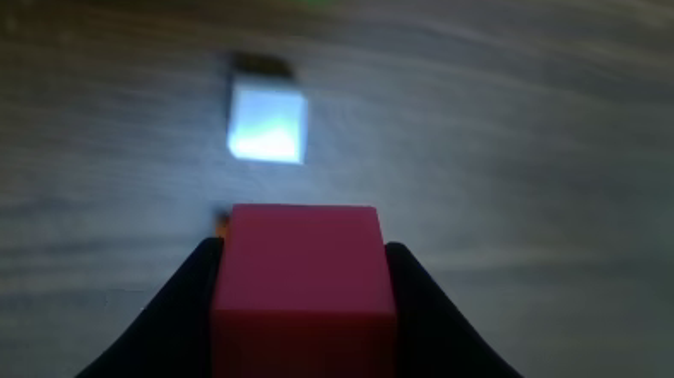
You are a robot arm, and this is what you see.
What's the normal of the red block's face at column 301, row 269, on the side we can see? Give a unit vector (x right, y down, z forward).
[0.08, -0.79, -0.60]
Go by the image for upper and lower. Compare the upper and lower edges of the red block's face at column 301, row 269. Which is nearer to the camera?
lower
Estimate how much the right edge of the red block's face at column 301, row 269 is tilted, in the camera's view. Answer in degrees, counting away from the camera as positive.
4
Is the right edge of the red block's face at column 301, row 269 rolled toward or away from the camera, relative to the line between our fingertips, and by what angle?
away by 3 deg
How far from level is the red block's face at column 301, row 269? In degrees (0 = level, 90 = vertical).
73 deg
